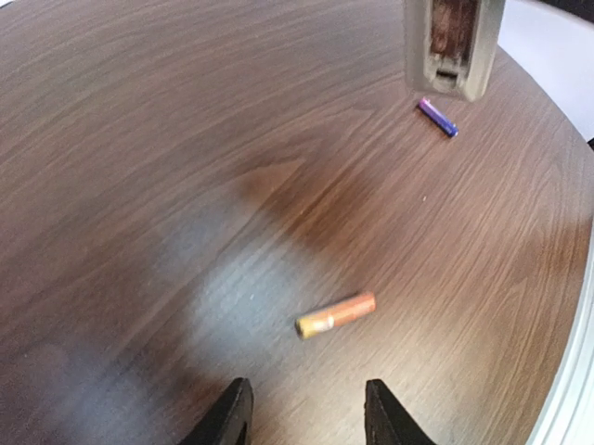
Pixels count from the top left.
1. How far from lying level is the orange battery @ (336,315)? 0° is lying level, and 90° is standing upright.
2 degrees
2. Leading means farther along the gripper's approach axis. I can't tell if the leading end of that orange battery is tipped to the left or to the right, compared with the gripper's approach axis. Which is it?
right
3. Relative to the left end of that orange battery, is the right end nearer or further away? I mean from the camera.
further away
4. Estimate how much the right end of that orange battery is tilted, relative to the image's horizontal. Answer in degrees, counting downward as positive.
-22
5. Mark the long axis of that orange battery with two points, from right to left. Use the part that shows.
(375,298) and (297,330)
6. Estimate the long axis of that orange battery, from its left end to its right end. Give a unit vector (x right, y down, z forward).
[0.90, -0.23, 0.37]
